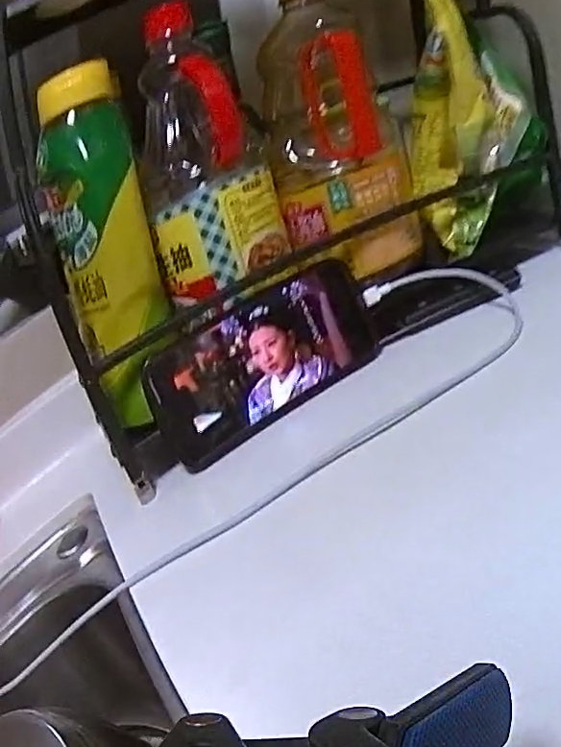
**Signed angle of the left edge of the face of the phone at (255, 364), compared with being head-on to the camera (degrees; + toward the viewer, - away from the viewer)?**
11

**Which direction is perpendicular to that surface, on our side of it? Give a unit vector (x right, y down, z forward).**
x=0.22, y=-0.09, z=-0.97

